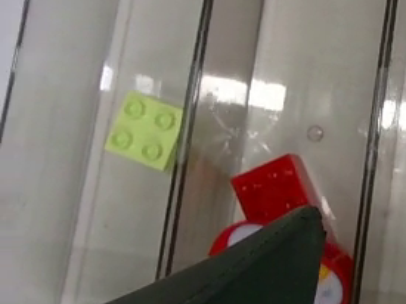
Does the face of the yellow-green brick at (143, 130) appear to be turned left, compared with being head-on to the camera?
yes

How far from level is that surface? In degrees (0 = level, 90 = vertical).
1 degree

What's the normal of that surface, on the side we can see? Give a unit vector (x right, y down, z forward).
[-0.39, -0.05, -0.92]

